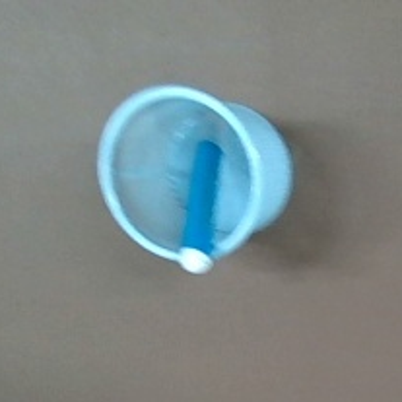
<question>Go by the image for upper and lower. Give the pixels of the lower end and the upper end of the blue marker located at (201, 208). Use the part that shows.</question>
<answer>(195, 273) and (207, 140)</answer>
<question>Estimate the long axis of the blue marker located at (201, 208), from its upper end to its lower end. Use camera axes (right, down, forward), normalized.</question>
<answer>(-0.09, 0.69, -0.71)</answer>
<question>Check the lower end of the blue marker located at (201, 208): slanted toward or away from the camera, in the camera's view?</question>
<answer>Toward the camera</answer>
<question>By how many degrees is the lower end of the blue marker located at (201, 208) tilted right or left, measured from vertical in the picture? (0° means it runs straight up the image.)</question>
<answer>5 degrees left</answer>
